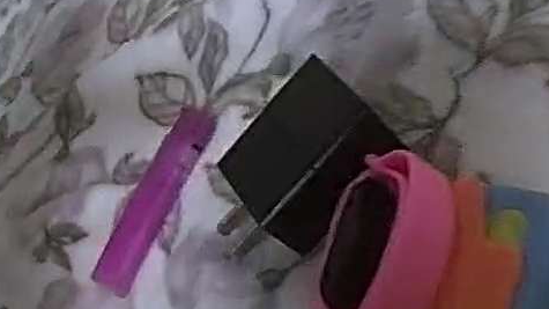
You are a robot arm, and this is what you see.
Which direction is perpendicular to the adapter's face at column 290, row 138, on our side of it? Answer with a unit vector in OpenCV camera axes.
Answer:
(-0.60, -0.43, -0.67)
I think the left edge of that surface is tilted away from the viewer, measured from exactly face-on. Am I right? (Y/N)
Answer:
Y
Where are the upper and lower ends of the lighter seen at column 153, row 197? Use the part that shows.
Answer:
column 205, row 108 and column 106, row 288
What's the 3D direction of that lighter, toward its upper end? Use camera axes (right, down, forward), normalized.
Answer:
(0.49, -0.84, 0.24)
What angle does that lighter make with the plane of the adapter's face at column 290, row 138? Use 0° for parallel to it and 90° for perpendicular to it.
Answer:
5 degrees
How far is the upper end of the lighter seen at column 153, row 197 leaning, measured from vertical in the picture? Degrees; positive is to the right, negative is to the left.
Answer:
29
